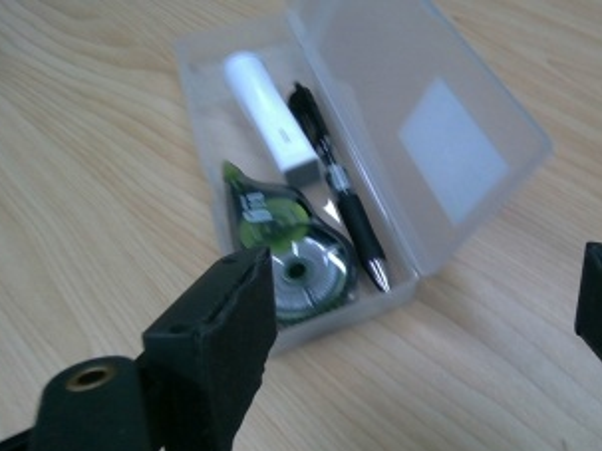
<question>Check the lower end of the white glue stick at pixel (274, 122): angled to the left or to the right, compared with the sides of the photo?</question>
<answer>To the right</answer>
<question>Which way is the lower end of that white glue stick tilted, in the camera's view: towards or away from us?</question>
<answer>Towards us</answer>
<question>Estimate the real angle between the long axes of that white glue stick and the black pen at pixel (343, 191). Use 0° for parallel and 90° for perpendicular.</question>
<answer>10 degrees</answer>
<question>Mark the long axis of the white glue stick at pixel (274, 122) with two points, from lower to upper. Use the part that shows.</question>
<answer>(312, 182) and (232, 55)</answer>
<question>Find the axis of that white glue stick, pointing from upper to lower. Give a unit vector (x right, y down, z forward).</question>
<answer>x=0.41, y=0.73, z=-0.55</answer>
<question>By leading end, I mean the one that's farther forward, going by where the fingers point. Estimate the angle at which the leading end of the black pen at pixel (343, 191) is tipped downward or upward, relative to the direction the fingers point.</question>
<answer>Upward by 38 degrees</answer>
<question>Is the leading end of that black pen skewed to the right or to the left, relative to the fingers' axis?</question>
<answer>To the left</answer>
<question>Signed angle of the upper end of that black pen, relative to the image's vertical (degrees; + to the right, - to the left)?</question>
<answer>-24</answer>
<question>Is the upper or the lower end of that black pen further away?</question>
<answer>The upper end</answer>
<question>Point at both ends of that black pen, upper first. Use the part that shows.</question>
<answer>(296, 84) and (387, 291)</answer>
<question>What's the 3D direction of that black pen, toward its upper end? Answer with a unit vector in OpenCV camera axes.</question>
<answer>x=-0.26, y=-0.75, z=0.61</answer>
